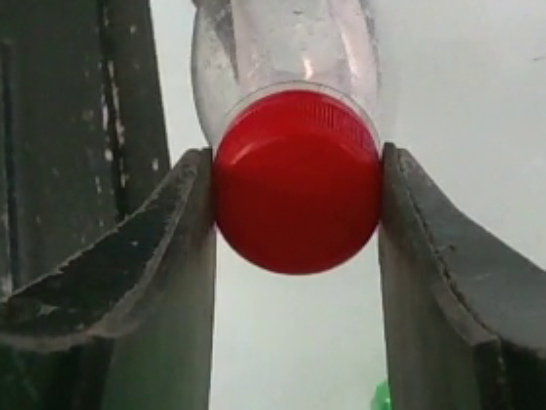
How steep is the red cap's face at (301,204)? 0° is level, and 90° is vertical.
39 degrees

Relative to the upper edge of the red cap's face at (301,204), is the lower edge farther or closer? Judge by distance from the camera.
farther

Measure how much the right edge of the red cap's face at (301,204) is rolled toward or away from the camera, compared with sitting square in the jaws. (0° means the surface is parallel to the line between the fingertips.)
3 degrees away

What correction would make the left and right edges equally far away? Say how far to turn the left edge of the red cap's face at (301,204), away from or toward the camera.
turn it 3 degrees away from the camera

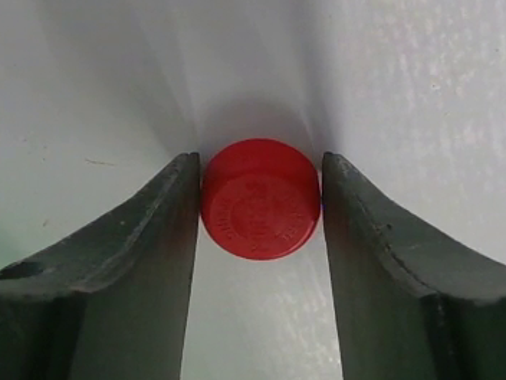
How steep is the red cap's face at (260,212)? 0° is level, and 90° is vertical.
1 degree

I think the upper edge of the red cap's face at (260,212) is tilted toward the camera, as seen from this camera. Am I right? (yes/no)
yes

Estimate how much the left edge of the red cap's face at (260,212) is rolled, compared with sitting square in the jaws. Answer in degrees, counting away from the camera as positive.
0

